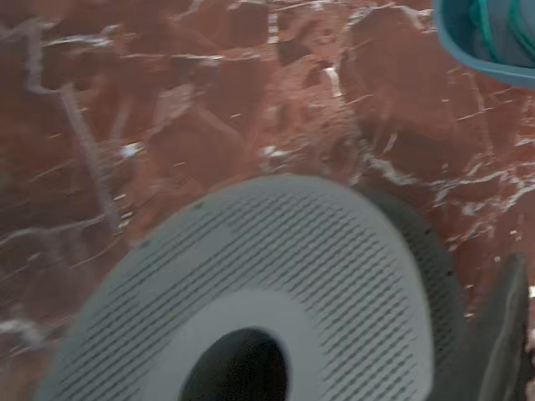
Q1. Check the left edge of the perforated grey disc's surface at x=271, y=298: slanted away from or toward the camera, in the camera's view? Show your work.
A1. Normal (right, down, forward): (-0.58, -0.13, -0.80)
Result: Away from the camera.

